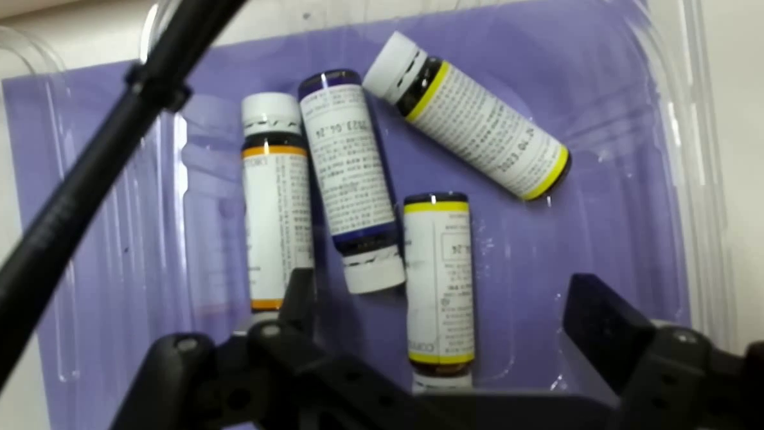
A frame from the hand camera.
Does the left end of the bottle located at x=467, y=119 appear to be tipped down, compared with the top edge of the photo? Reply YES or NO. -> NO
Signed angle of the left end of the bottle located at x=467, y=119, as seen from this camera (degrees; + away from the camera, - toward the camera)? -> -14
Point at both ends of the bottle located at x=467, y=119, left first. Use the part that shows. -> x=379, y=52 and x=556, y=186
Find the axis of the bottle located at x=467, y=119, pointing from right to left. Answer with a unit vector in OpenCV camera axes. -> x=-0.81, y=-0.55, z=-0.20
